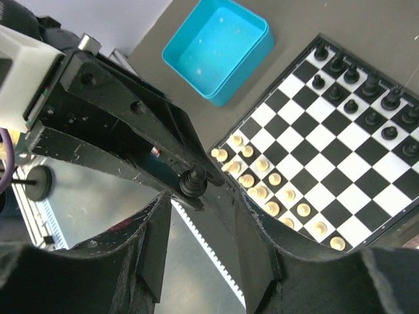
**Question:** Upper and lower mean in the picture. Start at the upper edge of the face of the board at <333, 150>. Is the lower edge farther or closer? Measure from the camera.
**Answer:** closer

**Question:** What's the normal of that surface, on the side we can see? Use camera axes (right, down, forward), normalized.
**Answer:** (-0.44, -0.15, -0.88)

